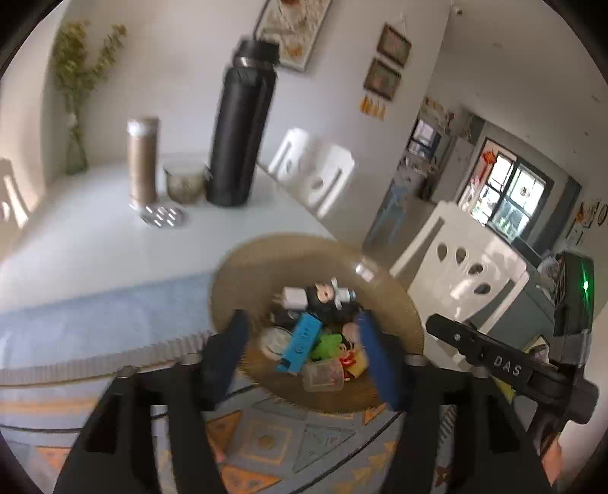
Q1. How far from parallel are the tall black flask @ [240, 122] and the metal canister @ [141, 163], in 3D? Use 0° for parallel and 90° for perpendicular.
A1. 1°

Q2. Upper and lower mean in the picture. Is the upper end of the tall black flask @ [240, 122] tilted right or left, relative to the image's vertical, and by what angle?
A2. 12° right

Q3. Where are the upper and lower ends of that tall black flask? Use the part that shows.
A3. [262, 41] and [226, 206]

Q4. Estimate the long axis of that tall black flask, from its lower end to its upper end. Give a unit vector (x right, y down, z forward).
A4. x=0.27, y=-0.80, z=-0.53

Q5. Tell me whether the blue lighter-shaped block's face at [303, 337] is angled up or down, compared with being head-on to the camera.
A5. Up

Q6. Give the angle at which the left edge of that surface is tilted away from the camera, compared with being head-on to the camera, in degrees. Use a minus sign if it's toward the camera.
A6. -10

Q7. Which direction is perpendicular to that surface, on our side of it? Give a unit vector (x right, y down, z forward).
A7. x=0.16, y=-0.73, z=-0.66

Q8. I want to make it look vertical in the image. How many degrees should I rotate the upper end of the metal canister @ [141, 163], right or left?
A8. Turn it 1° left

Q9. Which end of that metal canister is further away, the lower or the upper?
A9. Lower

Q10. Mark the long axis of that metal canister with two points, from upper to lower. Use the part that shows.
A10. [144, 117] and [143, 208]

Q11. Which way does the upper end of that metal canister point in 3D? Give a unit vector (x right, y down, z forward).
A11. x=0.28, y=-0.79, z=-0.54

